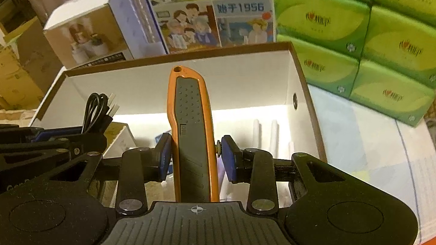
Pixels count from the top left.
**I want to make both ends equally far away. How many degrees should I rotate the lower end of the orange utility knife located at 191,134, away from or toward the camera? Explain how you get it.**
Ends: lower 197,203; upper 186,65
Axis, upper to lower (right, down, forward): x=0.13, y=0.88, z=-0.45
Result: turn it away from the camera by 27 deg

